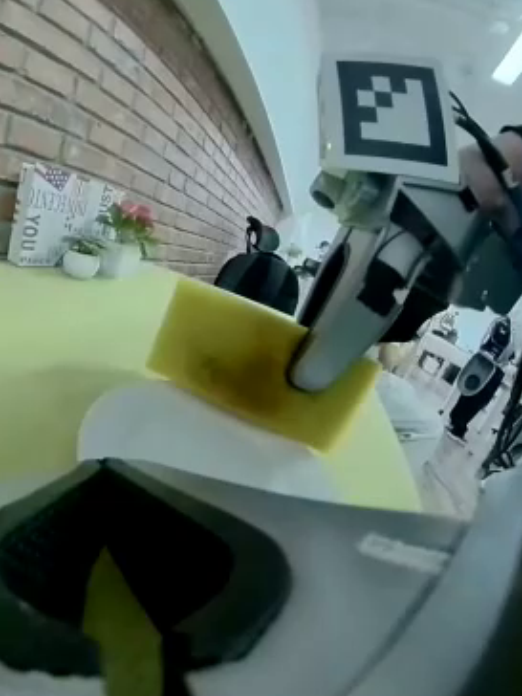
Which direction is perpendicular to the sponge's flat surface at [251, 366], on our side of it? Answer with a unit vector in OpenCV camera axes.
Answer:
(0.02, 0.24, -0.97)
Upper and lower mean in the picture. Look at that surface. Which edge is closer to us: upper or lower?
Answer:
Upper.
